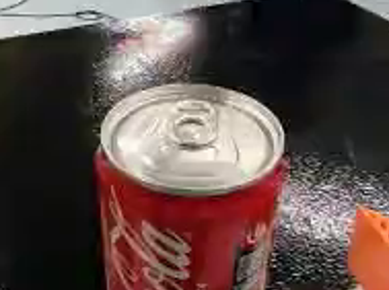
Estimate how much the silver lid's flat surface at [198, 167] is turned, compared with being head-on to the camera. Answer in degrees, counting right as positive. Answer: 4
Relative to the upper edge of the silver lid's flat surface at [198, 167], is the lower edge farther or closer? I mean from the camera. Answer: closer
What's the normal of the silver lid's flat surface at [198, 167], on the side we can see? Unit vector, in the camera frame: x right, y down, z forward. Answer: [0.05, -0.76, -0.65]
